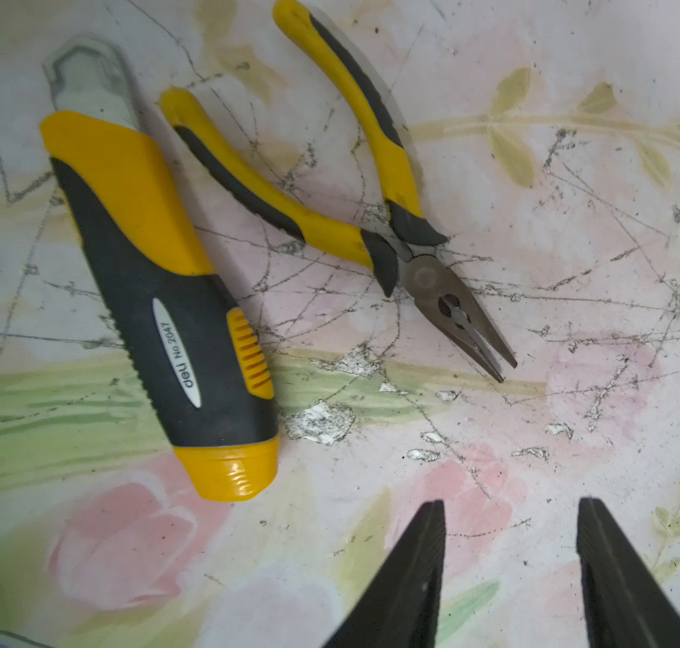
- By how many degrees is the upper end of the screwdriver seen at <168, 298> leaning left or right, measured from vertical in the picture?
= 22° left
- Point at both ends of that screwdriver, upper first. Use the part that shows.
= <62, 33> and <249, 498>
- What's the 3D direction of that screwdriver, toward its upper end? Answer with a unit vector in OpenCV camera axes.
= x=-0.32, y=-0.95, z=0.00
